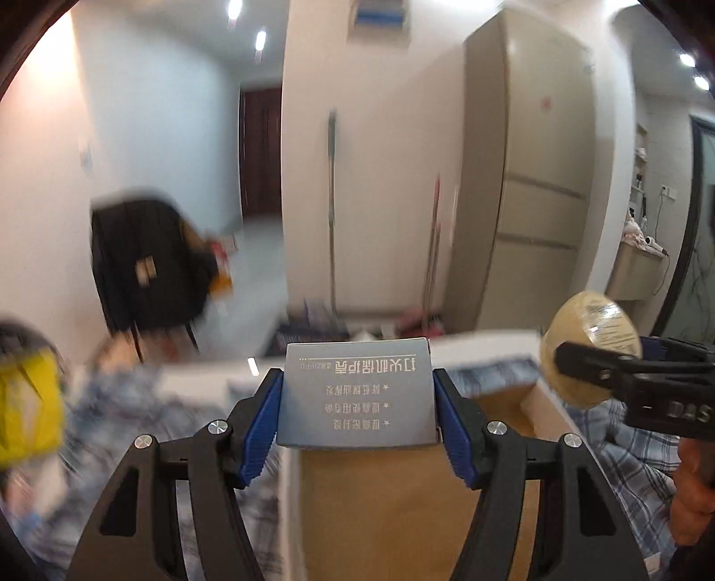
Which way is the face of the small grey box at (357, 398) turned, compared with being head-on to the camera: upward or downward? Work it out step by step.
Normal (right, down, forward): (-0.12, -0.58, -0.80)
Result: up
